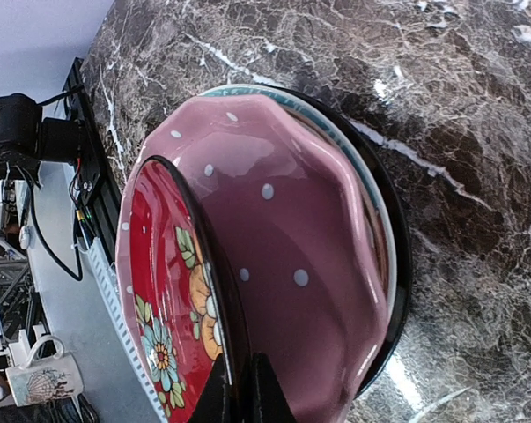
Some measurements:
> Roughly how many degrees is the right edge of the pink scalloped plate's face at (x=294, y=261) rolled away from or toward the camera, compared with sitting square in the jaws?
toward by 46°
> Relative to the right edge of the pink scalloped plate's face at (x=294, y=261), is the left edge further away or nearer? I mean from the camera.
further away
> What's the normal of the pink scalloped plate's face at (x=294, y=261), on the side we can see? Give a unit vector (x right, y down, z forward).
x=-0.66, y=-0.05, z=-0.75
